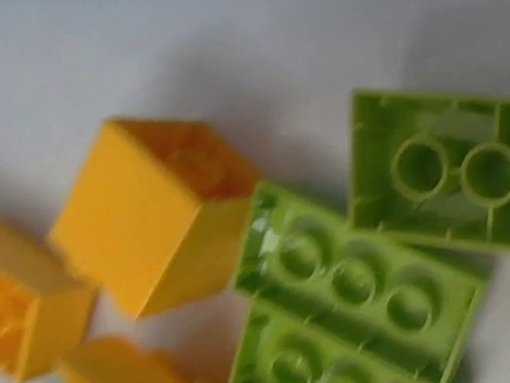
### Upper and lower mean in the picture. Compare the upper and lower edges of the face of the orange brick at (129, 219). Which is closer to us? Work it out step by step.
Normal (right, down, forward): [-0.58, 0.11, -0.80]
Result: Upper.

